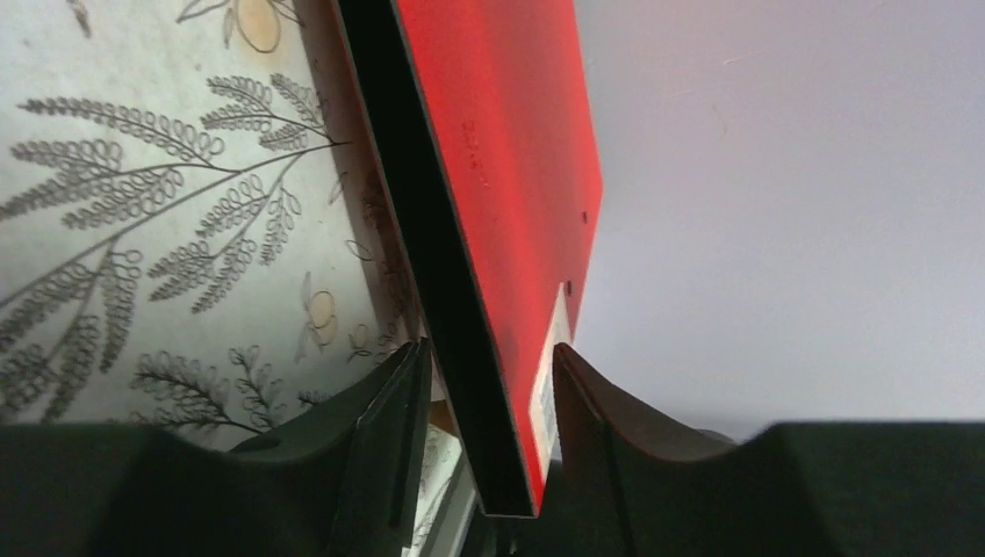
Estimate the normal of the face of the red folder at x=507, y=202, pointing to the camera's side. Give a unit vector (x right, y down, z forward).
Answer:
[0.94, -0.08, -0.33]
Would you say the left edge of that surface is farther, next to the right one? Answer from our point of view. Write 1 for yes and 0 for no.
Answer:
0
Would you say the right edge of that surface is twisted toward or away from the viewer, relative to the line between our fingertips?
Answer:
Away.
